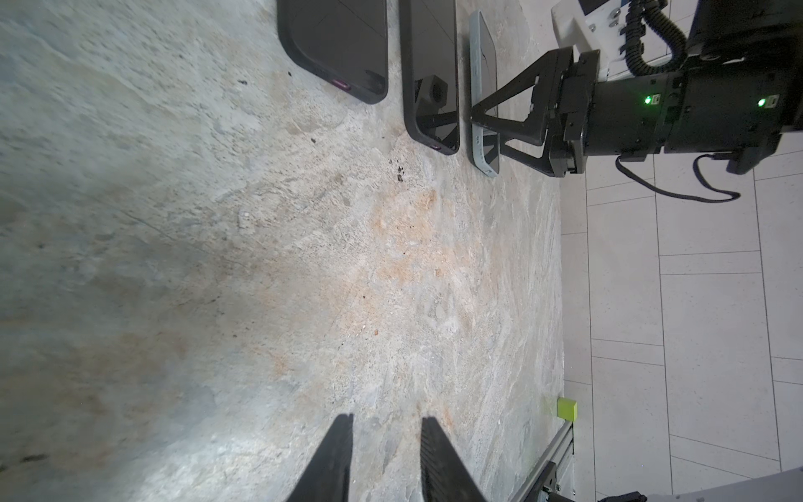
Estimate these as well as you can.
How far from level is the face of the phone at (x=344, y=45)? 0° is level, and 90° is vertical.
2 deg
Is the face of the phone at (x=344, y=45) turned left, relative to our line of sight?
No
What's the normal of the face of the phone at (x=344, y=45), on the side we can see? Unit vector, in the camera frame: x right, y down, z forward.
x=0.76, y=-0.06, z=-0.65
